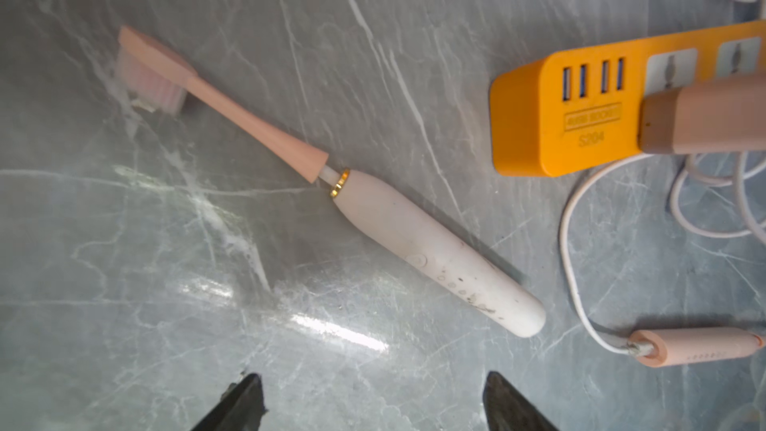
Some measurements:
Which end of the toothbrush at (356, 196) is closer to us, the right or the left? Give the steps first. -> Ends: right (545, 322); left (117, 38)
Axis, left to right (right, down, forward): x=0.82, y=0.51, z=0.27
Result: Left.
